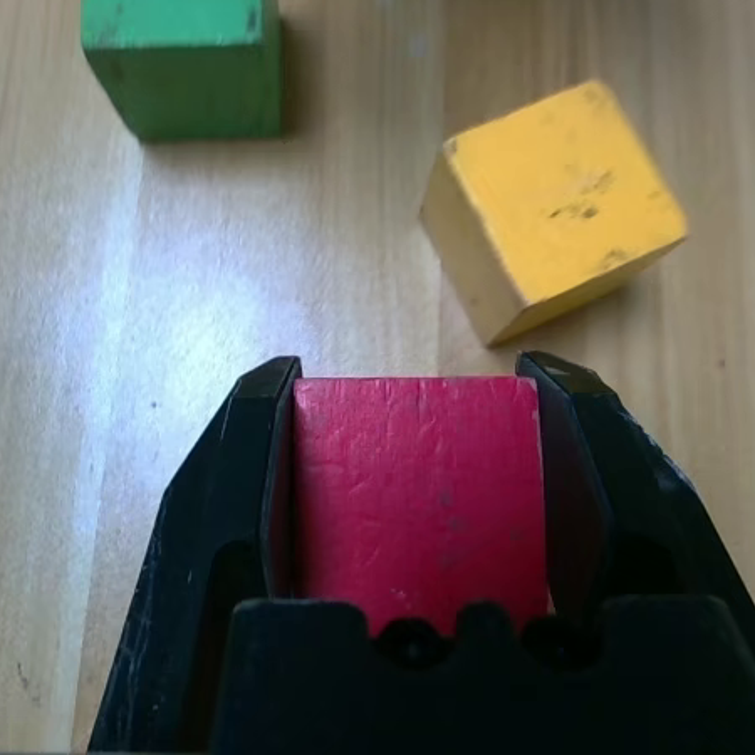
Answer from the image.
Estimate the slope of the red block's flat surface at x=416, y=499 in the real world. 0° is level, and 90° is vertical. 3°
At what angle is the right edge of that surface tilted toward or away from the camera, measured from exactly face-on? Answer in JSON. {"direction": "away", "degrees": 5}
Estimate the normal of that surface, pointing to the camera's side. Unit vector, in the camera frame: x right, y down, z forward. [0.02, -0.17, -0.99]
